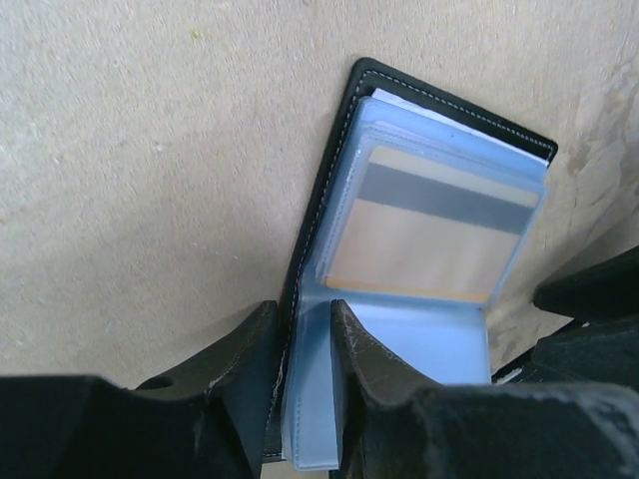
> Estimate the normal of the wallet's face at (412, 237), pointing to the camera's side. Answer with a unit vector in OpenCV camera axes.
x=0.32, y=0.39, z=-0.86
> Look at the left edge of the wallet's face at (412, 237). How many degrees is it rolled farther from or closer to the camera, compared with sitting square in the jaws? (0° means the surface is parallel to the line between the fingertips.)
19 degrees closer to the camera.
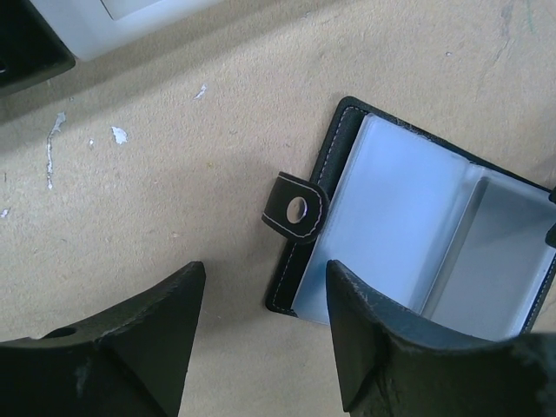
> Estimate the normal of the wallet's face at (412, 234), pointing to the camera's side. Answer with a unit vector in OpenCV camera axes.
x=0.18, y=0.20, z=-0.96
